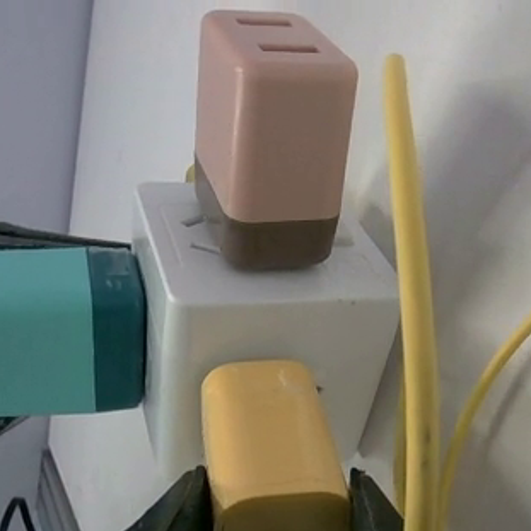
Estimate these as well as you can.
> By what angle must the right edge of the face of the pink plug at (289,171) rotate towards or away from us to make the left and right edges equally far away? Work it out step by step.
Normal (right, down, forward): x=0.19, y=0.49, z=-0.85
Result: Turn it towards us by 13 degrees
